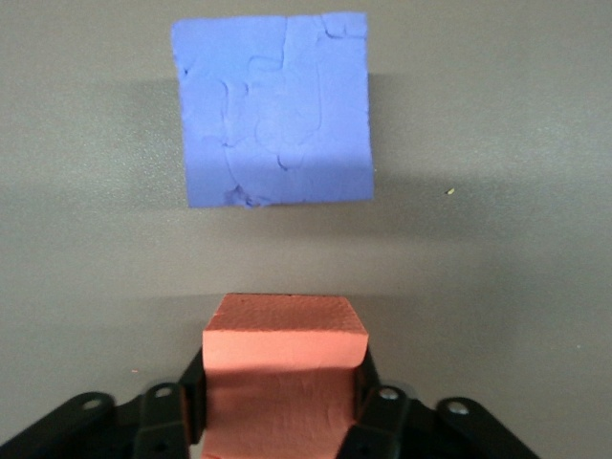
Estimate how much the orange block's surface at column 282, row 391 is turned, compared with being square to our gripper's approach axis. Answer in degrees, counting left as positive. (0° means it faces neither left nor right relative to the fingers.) -5
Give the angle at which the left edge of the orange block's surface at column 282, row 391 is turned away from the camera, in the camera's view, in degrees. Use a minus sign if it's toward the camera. -1
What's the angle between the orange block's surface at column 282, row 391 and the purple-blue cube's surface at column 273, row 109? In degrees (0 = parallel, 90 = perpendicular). 7°
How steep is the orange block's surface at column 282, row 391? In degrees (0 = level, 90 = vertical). 6°
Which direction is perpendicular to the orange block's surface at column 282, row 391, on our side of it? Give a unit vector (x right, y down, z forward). x=0.08, y=0.02, z=-1.00
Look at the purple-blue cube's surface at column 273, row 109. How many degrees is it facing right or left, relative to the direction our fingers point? 3° right
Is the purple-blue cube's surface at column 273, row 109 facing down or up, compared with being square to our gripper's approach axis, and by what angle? 3° down
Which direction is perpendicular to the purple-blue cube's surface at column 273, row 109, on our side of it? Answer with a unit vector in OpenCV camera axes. x=0.05, y=0.13, z=-0.99
